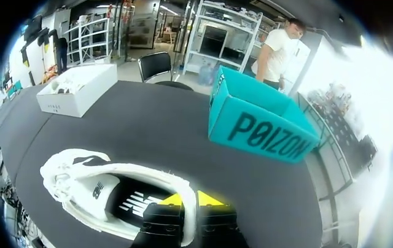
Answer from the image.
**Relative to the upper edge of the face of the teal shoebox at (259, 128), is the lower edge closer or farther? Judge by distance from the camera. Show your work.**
Normal (right, down, forward): (-0.12, 0.62, -0.77)
Result: farther

